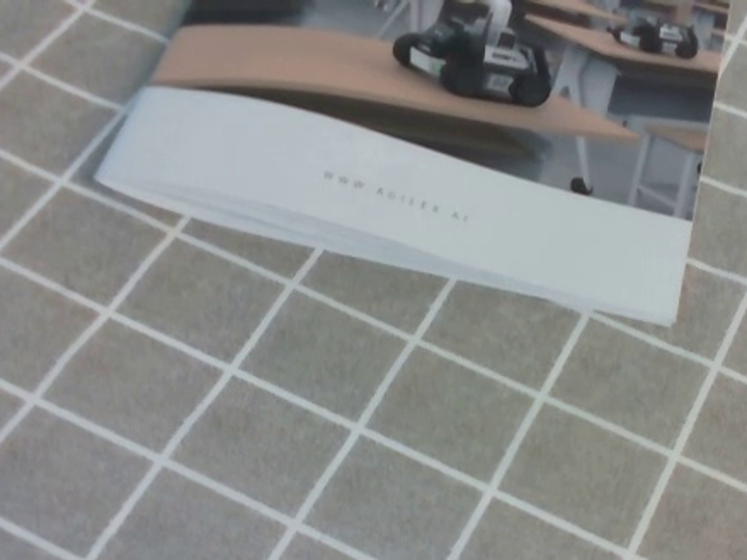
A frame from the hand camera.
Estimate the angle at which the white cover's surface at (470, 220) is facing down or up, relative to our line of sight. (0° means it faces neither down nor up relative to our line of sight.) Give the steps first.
Normal (right, down, forward): [0.04, -0.55, -0.83]
Result: Up by 37 degrees.
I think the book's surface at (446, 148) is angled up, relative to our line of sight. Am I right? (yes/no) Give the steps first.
Normal (right, down, forward): [0.04, -0.57, -0.82]
Result: Yes.
